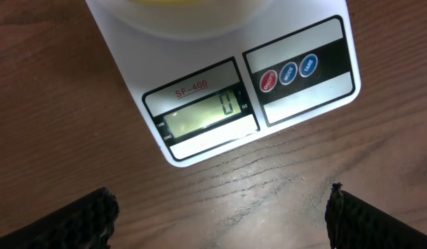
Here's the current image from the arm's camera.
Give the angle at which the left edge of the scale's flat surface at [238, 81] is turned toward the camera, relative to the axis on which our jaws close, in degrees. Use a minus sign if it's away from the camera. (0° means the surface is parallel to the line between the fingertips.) 3
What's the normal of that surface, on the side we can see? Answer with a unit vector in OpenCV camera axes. (0.02, 0.31, -0.95)
